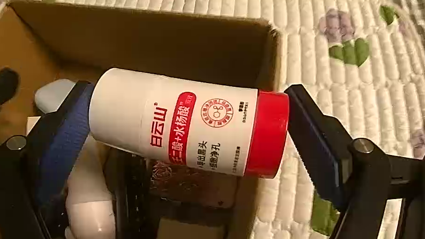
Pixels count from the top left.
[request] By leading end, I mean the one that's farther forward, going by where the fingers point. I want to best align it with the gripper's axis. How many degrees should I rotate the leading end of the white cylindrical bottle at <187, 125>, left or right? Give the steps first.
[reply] Ends: left <90, 101>; right <285, 139>
Axis, right to left (right, down, forward): (-0.98, -0.17, 0.12)
Fingers: (-0.07, -0.60, 0.80)
Result: Turn it right by 75°.
